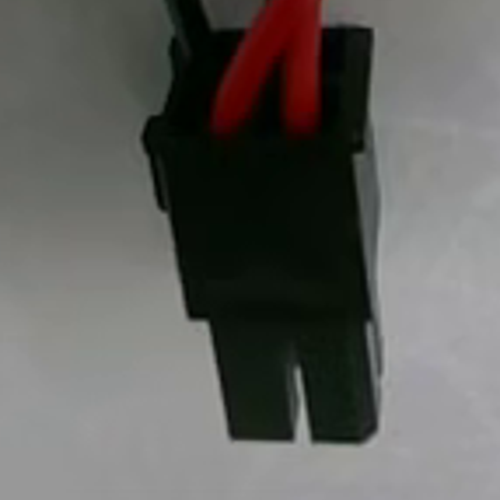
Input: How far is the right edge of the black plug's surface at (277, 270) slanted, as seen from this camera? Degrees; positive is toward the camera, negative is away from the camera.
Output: 6
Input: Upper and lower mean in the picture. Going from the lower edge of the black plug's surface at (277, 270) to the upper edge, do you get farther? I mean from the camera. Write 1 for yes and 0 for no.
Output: 0
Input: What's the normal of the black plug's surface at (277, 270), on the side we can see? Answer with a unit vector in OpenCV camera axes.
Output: (-0.09, 0.69, -0.72)
